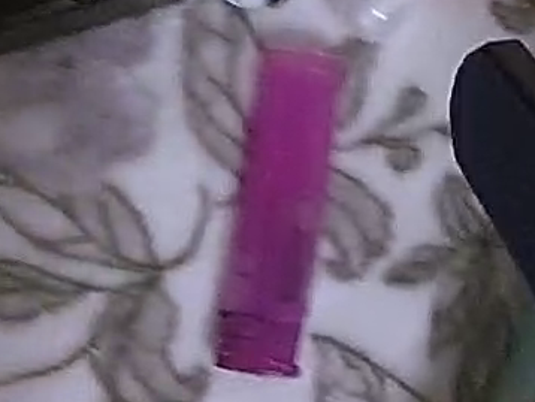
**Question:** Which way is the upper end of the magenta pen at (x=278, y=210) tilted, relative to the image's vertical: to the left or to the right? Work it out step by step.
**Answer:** Ends: upper (x=306, y=46); lower (x=244, y=372)
Result: to the right

